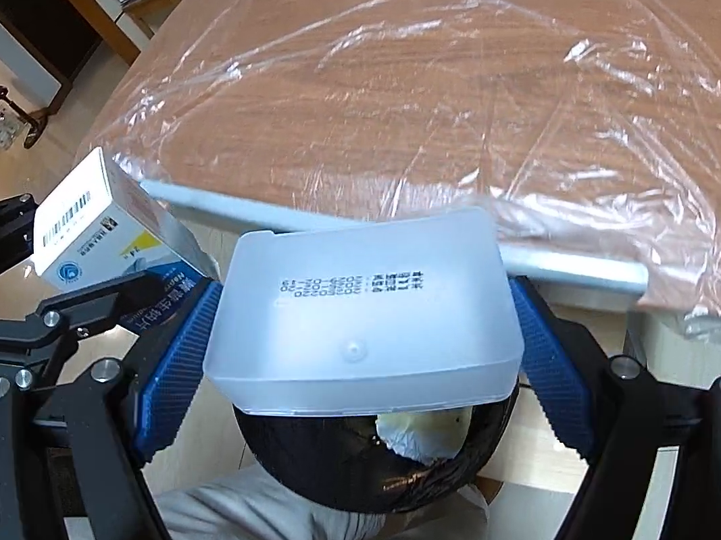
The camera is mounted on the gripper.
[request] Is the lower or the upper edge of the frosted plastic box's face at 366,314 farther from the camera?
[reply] upper
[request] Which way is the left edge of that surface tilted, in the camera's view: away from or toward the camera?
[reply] away
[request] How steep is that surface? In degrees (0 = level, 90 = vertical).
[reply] 17°
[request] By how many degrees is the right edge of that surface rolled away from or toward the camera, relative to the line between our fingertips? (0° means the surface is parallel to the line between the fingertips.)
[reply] 11° toward
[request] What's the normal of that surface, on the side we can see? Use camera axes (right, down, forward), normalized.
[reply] x=-0.20, y=-0.57, z=-0.80
